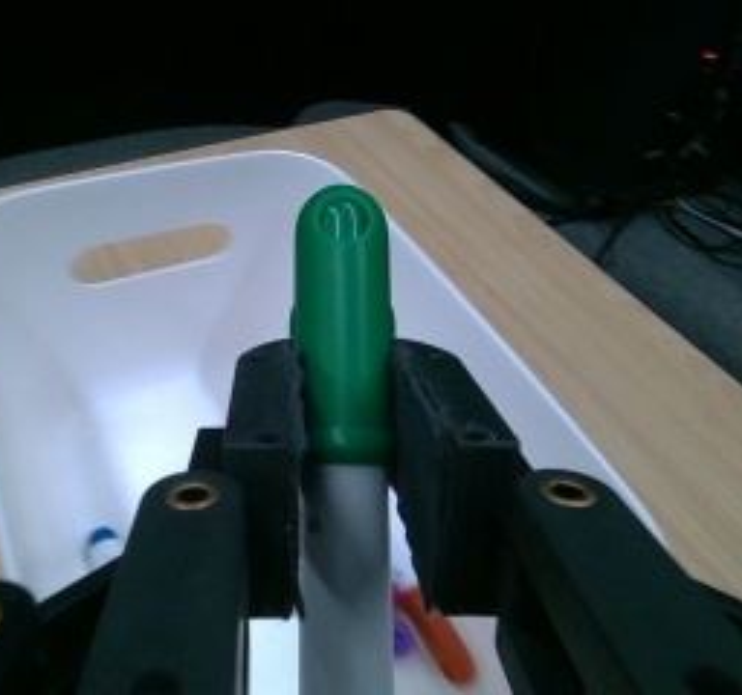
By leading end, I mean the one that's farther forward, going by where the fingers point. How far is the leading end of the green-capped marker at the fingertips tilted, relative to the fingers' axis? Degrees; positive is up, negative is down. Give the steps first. Ends: upper 350,186; lower 342,464
Axis, lower to upper (right, down, forward): [0.02, -0.95, 0.30]
Fingers: [-0.12, -0.29, 0.95]
Result: 56
